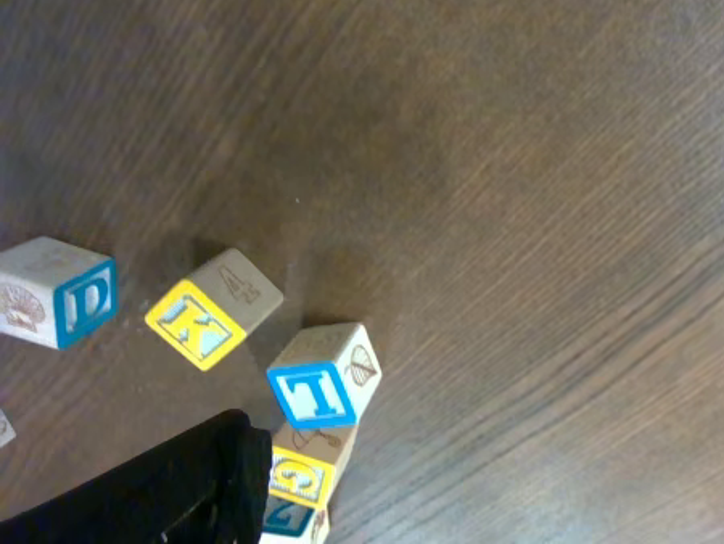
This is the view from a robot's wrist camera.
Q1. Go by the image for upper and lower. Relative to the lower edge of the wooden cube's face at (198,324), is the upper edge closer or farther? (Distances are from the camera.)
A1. Closer

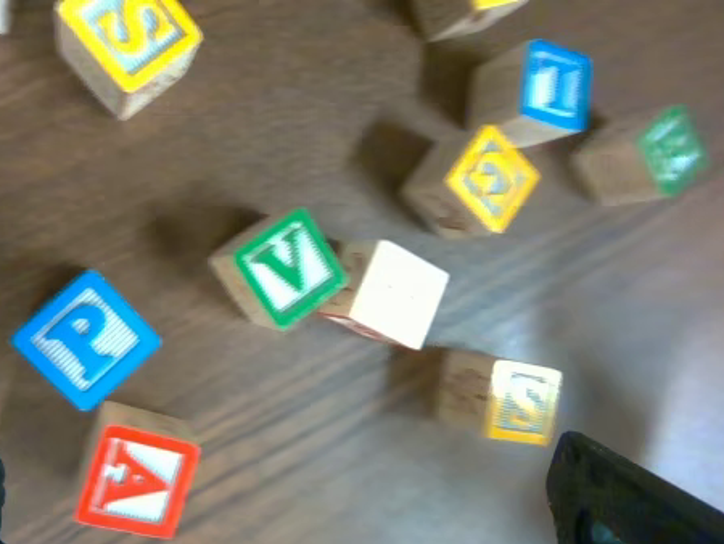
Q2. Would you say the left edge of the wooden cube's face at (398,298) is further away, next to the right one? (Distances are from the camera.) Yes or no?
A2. No

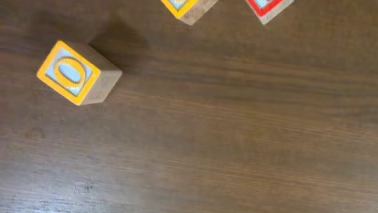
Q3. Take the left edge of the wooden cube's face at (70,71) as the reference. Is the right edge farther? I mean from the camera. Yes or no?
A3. No

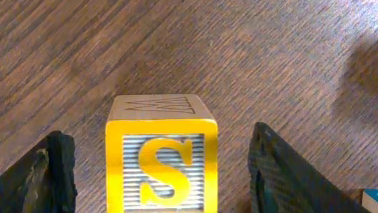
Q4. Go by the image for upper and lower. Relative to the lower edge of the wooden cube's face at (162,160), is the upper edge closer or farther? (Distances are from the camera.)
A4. Closer

